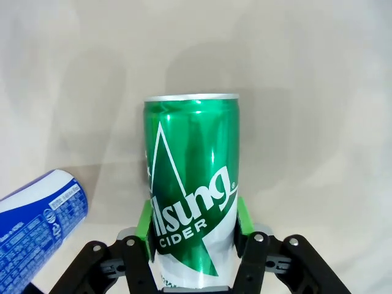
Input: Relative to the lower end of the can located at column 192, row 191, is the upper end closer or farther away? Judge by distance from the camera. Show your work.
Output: Ends: upper column 191, row 94; lower column 194, row 287
Axis, lower to upper (right, down, forward): (-0.01, -0.98, -0.20)
Result: Closer.
